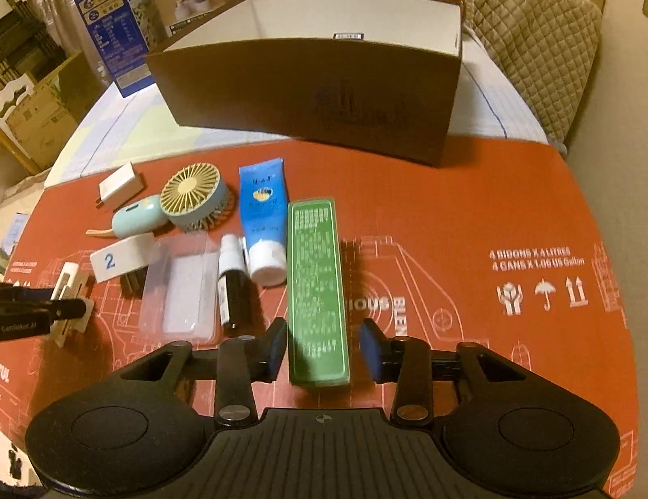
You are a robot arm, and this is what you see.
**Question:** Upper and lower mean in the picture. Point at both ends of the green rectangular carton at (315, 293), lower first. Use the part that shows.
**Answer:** (320, 387) and (310, 199)

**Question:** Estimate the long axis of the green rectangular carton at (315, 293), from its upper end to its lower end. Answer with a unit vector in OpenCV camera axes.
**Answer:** (0.06, 0.83, -0.55)

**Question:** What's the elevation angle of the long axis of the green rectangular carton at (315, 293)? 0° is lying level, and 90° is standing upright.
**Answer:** 4°

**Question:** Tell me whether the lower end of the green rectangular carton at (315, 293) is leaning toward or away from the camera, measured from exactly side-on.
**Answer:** toward

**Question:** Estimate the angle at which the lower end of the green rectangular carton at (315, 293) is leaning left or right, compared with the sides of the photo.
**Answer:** right by 3°

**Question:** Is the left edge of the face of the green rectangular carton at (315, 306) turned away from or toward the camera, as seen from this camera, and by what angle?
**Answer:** away by 8°

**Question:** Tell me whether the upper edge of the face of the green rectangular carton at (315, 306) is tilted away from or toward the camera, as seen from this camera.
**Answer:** away

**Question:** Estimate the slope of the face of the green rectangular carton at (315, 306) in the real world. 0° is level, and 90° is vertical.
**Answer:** 4°

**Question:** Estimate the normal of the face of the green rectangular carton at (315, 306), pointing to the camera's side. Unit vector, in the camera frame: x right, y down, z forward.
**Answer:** (-0.11, -0.54, -0.83)

